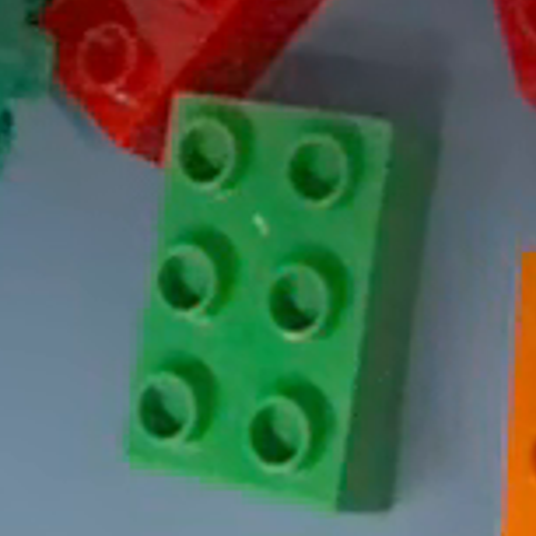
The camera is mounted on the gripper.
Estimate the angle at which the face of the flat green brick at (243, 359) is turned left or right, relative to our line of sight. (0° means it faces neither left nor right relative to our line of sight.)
22 degrees left
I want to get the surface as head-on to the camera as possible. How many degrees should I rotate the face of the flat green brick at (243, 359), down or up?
0 degrees
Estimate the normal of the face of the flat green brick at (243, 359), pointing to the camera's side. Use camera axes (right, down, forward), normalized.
[-0.36, -0.03, -0.93]
